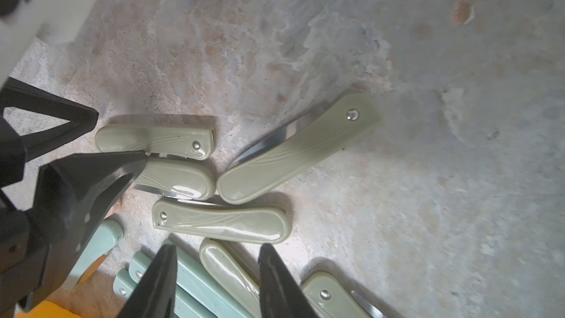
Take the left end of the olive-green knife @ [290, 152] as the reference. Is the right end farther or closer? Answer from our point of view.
Closer.

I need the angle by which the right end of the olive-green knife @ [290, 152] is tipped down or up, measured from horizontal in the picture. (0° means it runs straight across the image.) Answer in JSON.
{"direction": "up", "degrees": 31}

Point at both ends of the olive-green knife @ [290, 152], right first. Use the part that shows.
[372, 103] and [219, 195]

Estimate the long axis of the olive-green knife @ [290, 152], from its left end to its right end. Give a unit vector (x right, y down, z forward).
[0.85, -0.50, -0.20]

